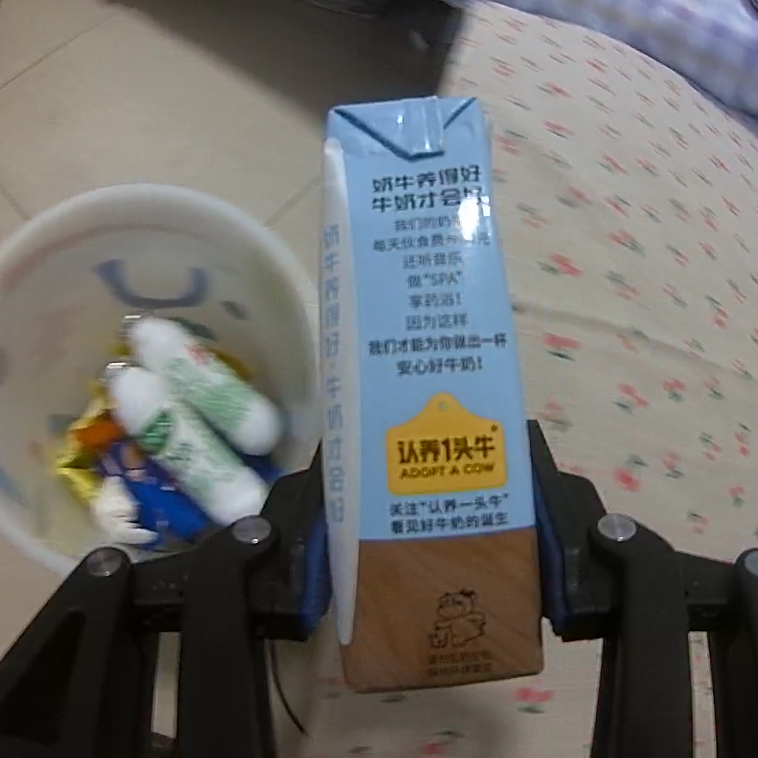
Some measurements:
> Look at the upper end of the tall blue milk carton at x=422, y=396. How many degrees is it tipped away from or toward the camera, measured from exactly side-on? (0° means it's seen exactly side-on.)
Away by 7 degrees
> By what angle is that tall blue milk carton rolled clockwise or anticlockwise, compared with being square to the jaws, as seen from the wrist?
Anticlockwise by 3 degrees
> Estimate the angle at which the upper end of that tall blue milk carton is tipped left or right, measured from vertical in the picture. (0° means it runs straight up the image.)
Left by 2 degrees
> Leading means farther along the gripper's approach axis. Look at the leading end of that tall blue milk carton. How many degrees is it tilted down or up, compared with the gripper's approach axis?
Up by 60 degrees
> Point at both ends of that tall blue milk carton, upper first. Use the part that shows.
x=411, y=97 and x=436, y=691
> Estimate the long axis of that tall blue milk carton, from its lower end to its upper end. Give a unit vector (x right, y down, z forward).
[-0.02, -0.99, 0.12]
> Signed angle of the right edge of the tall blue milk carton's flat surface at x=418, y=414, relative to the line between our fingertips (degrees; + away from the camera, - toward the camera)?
0
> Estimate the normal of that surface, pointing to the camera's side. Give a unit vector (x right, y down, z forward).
[-0.09, -0.12, -0.99]
